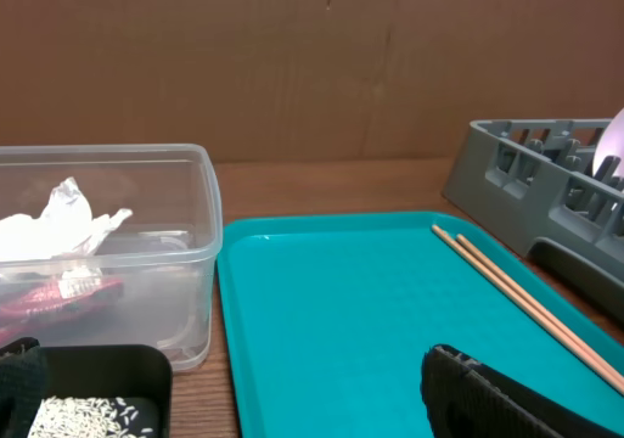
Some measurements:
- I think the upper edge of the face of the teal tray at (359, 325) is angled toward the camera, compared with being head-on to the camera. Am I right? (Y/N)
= N
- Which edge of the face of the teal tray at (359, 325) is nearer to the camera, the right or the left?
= The left edge.
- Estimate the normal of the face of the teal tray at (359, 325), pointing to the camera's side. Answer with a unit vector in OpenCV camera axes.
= x=0.13, y=-0.85, z=-0.51
